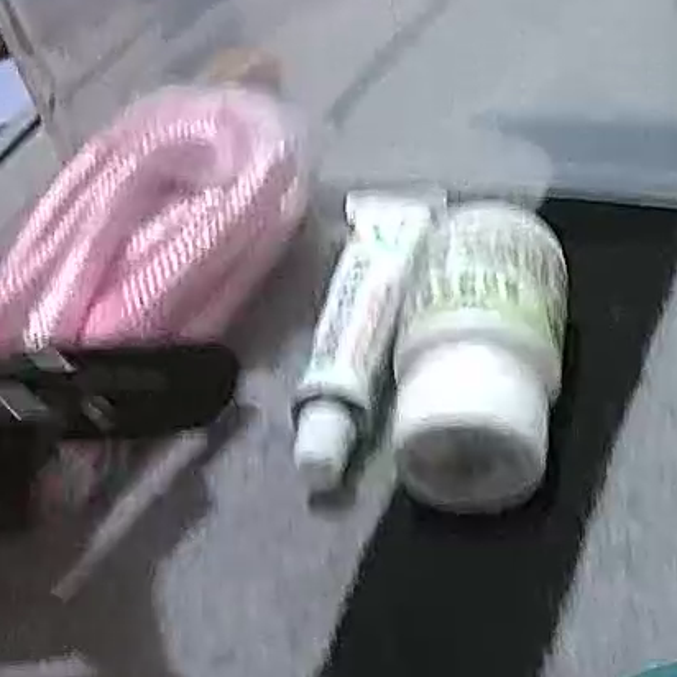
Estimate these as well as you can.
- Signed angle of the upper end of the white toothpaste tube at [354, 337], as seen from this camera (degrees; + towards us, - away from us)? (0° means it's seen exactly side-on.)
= -48
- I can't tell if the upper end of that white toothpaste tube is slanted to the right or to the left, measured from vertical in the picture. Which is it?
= right
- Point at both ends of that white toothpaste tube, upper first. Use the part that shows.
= [402, 186] and [311, 490]
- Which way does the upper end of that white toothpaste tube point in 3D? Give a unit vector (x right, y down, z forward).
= [0.20, -0.66, 0.73]
